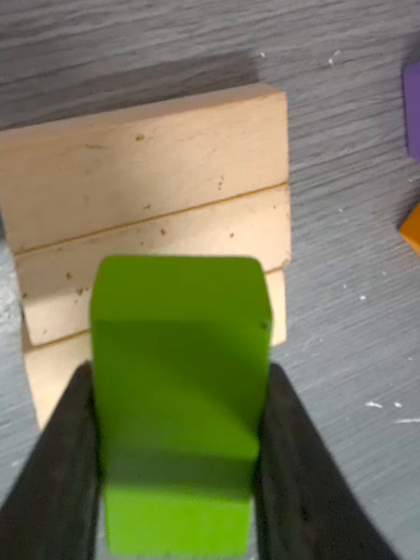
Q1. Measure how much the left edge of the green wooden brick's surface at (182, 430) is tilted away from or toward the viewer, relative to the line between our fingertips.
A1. Away from the viewer by 2 deg

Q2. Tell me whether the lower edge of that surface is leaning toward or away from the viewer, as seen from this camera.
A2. Away from the viewer

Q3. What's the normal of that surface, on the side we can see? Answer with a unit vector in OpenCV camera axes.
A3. x=0.04, y=0.60, z=-0.80

